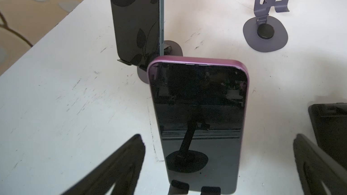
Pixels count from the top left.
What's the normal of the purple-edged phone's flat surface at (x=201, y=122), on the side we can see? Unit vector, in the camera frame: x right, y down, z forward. (-0.32, 0.63, -0.71)
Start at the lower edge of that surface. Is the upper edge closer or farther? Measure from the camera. Closer.
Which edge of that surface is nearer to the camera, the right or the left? The right edge.
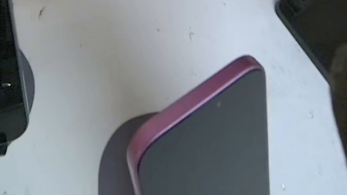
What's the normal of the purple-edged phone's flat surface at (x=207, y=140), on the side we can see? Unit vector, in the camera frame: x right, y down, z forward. (0.54, 0.64, -0.55)
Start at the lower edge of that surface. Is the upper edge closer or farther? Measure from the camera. Closer.
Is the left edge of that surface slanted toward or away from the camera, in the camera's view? Toward the camera.
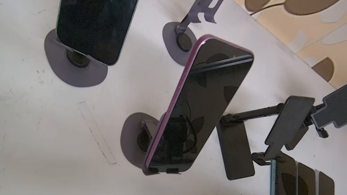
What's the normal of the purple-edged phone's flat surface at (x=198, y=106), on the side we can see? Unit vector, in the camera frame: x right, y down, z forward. (0.45, 0.46, -0.77)
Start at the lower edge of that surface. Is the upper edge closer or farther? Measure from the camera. Closer.
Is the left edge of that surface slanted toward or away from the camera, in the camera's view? Toward the camera.
